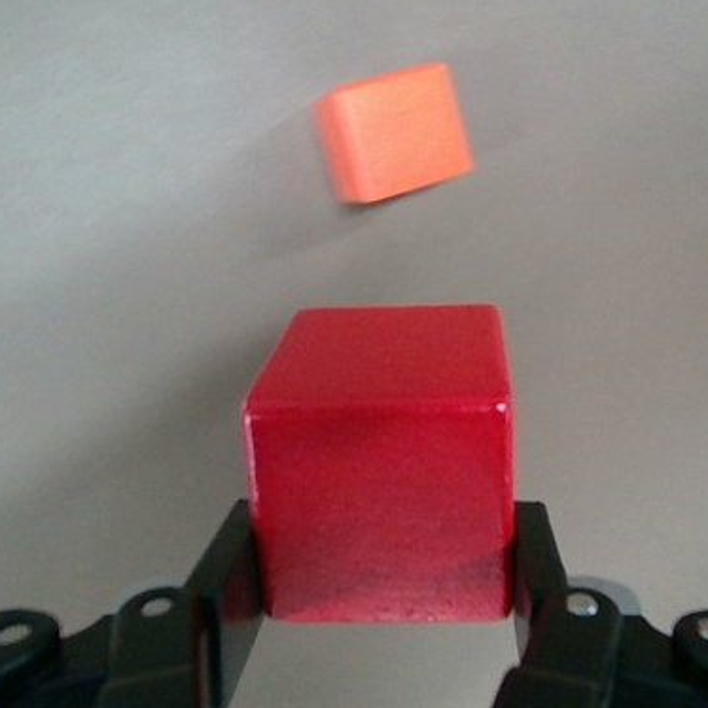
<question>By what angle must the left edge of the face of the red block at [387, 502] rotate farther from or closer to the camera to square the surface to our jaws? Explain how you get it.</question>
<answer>Normal (right, down, forward): x=-0.13, y=0.34, z=-0.93
Line between the fingertips: x=0.99, y=-0.01, z=-0.11
Result: Turn it closer to the camera by 2 degrees.</answer>
